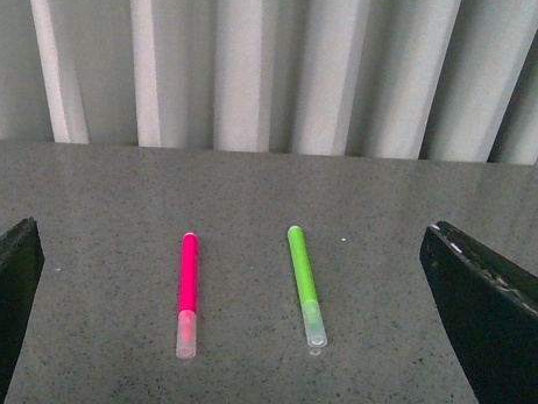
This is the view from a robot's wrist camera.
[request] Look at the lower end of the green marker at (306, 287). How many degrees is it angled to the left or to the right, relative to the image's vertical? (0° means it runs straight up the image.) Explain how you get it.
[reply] Ends: lower (319, 354); upper (293, 226)
Result: to the right by 12 degrees
